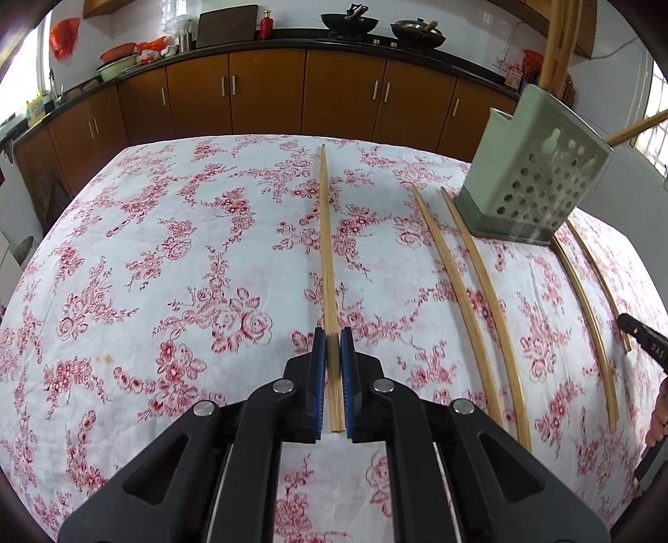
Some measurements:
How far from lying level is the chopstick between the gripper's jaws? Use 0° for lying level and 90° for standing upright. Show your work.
Ends: upper <321, 144>; lower <337, 432>
Axis, lower to upper (right, down, forward): x=-0.06, y=-0.78, z=0.62
Up: x=0.11, y=-0.62, z=-0.78
Result: 0°

